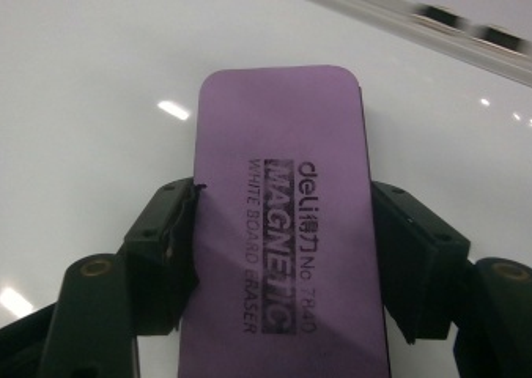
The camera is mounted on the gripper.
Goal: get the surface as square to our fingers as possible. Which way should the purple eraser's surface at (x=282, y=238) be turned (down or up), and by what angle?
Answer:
Turn it down by 32°
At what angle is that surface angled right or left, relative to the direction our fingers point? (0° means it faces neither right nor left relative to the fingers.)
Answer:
Left by 7°
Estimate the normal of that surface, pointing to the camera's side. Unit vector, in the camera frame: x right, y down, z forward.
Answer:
(-0.03, -0.25, -0.97)
